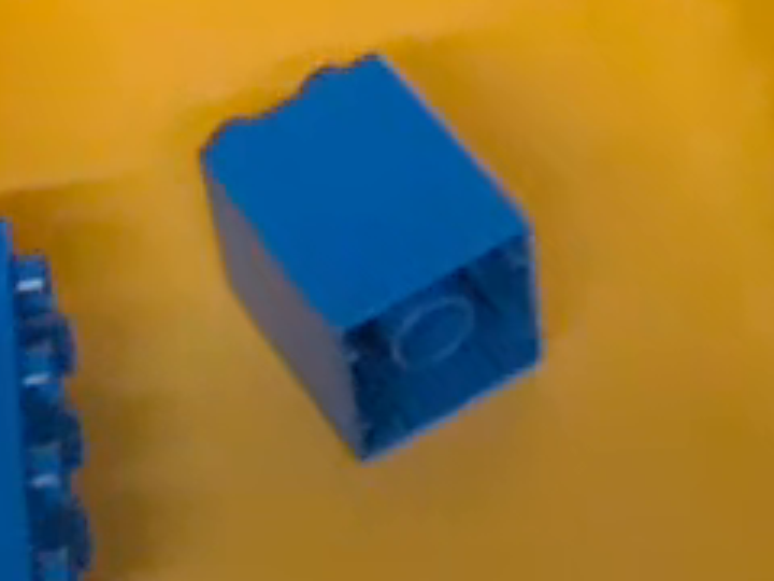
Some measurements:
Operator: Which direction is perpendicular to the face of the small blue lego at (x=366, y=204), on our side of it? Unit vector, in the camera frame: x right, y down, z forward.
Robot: [-0.13, -0.57, -0.81]
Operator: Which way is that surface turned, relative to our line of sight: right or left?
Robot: left
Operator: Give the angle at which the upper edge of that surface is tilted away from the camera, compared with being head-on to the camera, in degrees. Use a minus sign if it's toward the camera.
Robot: 37
